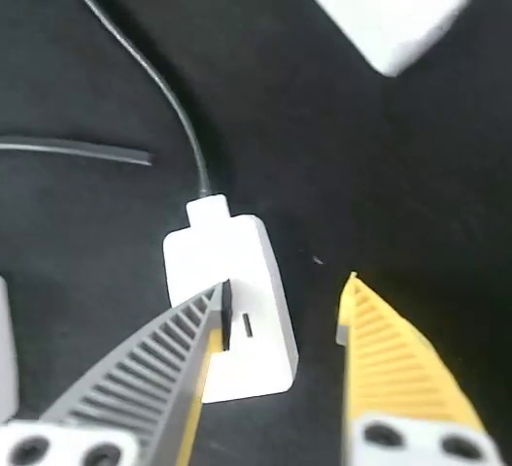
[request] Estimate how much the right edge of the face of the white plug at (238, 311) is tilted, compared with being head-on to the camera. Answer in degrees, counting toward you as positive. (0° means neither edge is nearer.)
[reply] 9
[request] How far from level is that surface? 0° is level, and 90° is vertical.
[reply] 6°
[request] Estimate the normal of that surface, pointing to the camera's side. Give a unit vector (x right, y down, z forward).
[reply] x=-0.12, y=0.02, z=-0.99
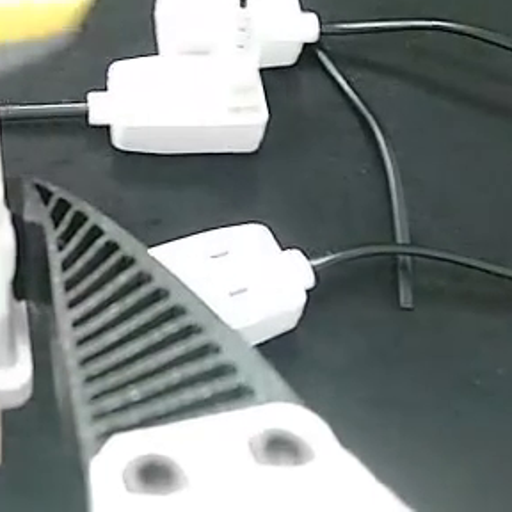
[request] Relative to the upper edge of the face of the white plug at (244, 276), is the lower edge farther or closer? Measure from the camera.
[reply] Closer
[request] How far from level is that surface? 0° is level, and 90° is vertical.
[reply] 5°
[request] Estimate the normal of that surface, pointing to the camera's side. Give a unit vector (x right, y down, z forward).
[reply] x=0.21, y=-0.50, z=-0.84
